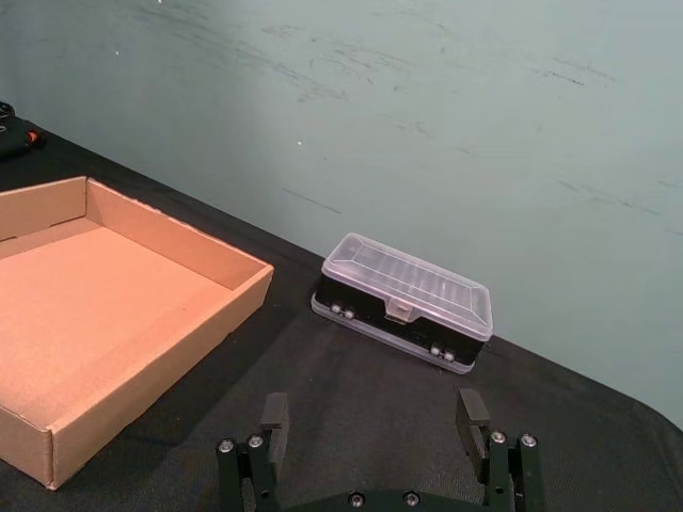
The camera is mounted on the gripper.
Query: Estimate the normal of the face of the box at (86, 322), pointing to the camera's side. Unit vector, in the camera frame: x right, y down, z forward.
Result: (0.31, -0.85, -0.43)
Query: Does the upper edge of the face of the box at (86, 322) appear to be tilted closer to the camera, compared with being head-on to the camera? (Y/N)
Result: N
